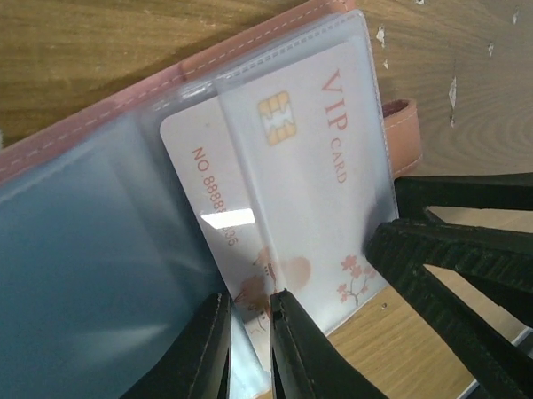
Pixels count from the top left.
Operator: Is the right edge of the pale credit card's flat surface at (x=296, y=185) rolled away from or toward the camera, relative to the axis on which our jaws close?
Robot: Away from the camera
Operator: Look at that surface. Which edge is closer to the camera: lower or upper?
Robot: The upper edge
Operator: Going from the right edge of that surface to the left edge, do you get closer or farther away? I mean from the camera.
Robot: Closer
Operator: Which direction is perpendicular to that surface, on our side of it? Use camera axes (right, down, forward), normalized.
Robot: x=0.53, y=0.29, z=-0.79
